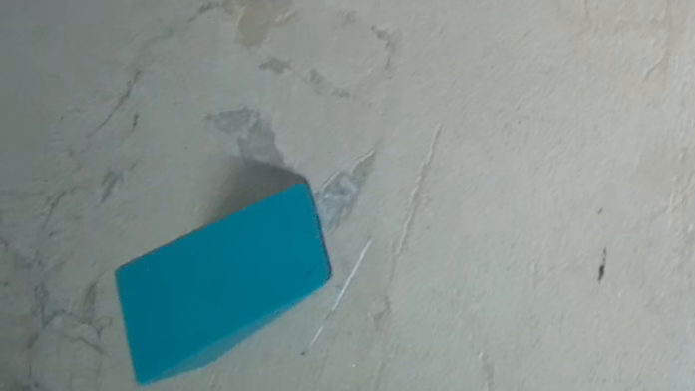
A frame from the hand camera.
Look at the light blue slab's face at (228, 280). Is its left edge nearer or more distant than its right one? more distant
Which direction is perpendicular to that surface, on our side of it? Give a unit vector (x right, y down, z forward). (-0.22, -0.07, -0.97)
